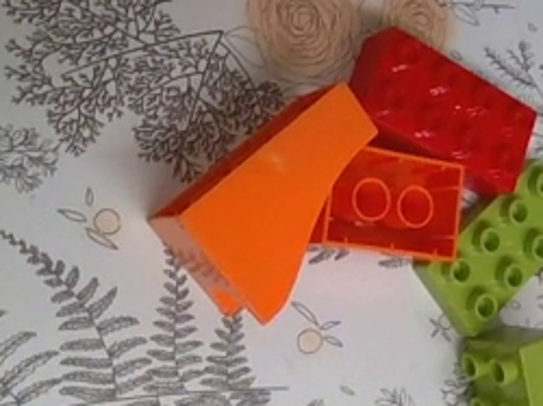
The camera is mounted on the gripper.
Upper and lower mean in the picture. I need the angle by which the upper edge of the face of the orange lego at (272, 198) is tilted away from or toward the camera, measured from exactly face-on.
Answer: 4 degrees away
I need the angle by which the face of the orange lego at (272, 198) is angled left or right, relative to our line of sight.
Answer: 21 degrees right
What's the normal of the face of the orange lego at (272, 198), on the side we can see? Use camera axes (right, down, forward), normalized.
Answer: (0.36, -0.06, -0.93)
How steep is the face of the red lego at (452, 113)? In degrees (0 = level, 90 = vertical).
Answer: 0 degrees
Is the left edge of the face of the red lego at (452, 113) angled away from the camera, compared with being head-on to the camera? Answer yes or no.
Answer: no
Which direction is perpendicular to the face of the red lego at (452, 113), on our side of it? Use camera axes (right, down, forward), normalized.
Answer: (0.38, -0.05, -0.92)
